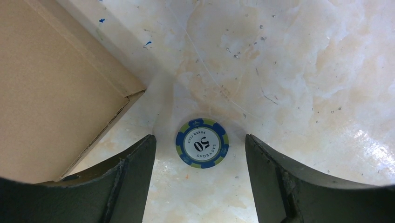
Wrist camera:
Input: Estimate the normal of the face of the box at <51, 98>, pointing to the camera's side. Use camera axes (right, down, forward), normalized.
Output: [-0.05, 0.23, -0.97]
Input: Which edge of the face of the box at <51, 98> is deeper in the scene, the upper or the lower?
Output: Lower.
